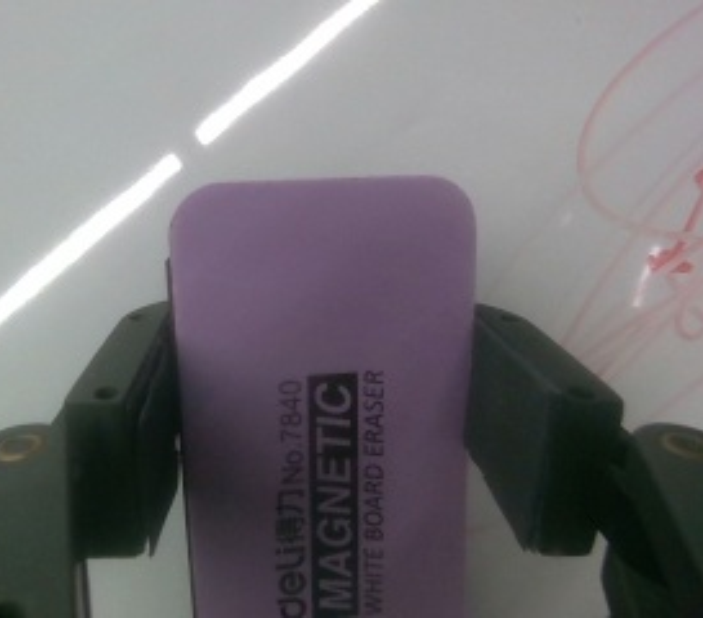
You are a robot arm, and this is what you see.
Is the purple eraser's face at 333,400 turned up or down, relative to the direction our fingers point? Up.
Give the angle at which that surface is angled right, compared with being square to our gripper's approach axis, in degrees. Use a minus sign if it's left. 2
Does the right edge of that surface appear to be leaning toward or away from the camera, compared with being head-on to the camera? Away from the camera.
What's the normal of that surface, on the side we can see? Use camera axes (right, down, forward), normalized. x=0.19, y=0.05, z=-0.98
